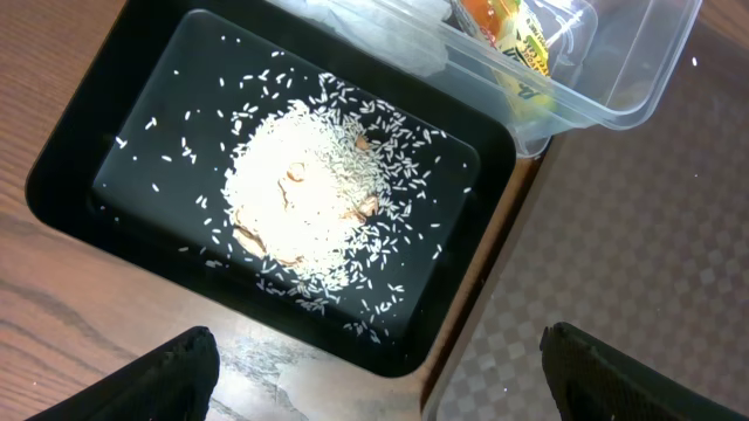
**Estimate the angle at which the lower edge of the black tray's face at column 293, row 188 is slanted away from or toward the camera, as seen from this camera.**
5° toward

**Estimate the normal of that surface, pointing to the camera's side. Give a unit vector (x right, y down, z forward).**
[0.10, -0.04, -0.99]

